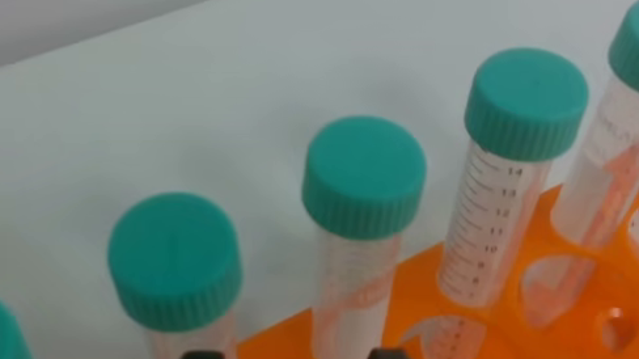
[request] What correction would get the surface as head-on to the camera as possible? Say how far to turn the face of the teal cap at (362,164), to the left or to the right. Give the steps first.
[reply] Normal (right, down, forward): x=0.00, y=-0.66, z=-0.75
Result: turn it to the left by 3°
